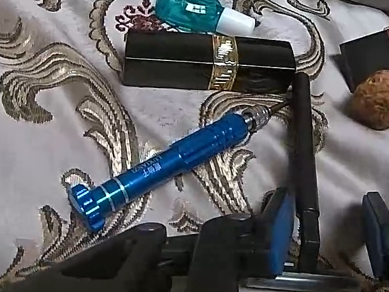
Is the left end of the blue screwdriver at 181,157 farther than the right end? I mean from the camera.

No.

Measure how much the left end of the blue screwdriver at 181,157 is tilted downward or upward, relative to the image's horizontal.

Down by 29 degrees.

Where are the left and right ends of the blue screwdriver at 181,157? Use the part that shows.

76,216 and 287,98

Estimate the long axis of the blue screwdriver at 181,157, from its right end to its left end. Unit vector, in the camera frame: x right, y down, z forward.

x=-0.78, y=0.42, z=-0.47

